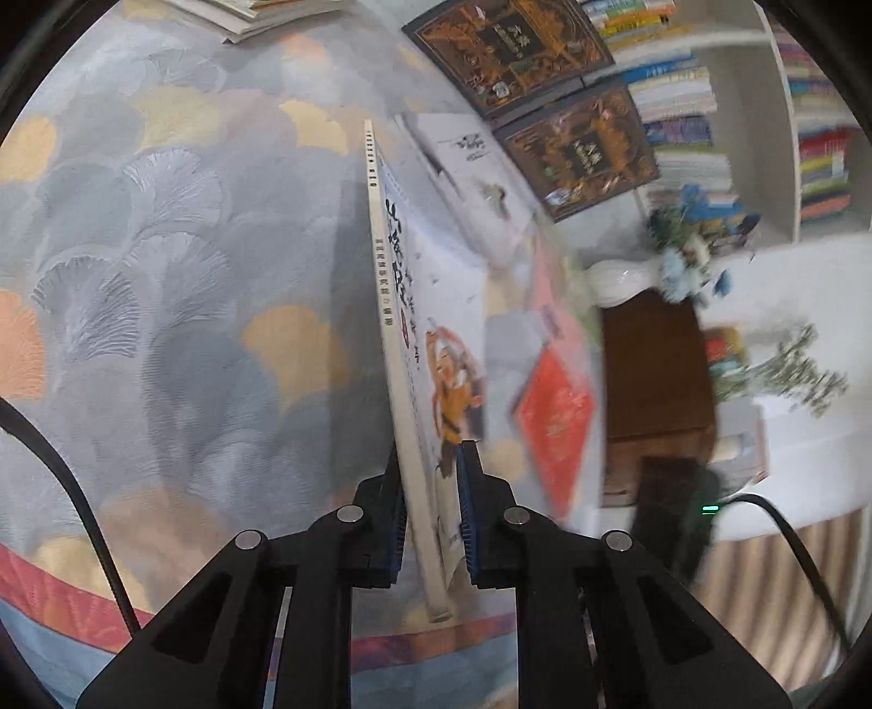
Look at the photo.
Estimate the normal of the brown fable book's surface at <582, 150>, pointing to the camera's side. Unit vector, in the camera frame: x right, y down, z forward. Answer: [-0.05, 0.80, -0.60]
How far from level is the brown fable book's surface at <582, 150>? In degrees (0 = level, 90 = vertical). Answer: 79°
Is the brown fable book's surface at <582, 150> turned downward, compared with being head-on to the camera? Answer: Yes
